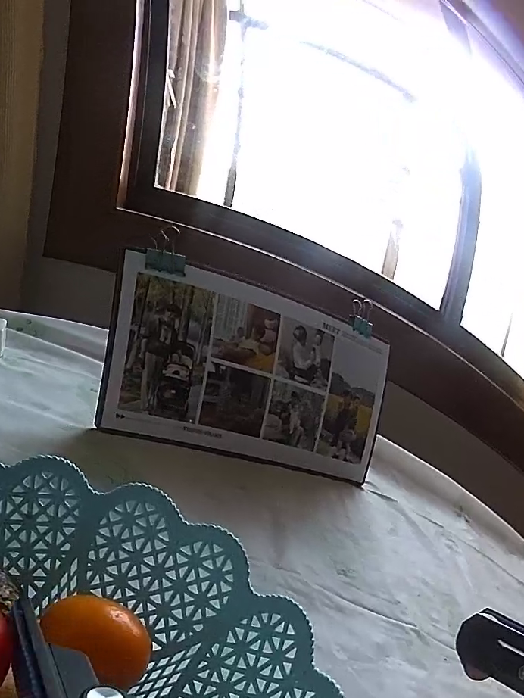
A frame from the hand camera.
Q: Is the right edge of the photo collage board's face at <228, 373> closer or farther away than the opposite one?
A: farther away
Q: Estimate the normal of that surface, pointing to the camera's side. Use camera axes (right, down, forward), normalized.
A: x=0.52, y=0.04, z=-0.85
